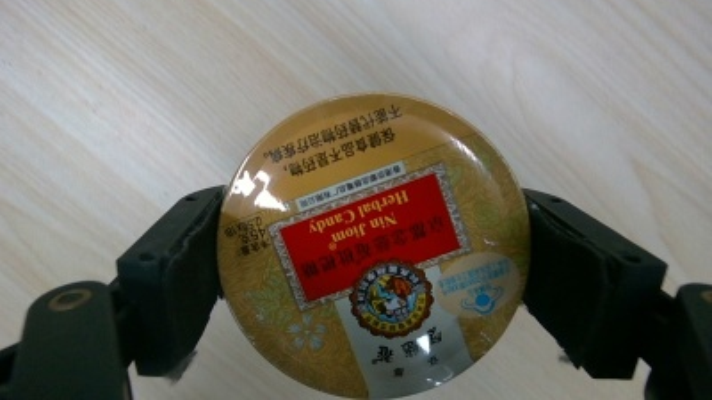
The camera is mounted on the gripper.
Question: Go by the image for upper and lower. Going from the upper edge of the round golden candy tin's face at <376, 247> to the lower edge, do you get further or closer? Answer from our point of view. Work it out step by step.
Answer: Normal (right, down, forward): [0.07, 0.11, -0.99]
Result: Further

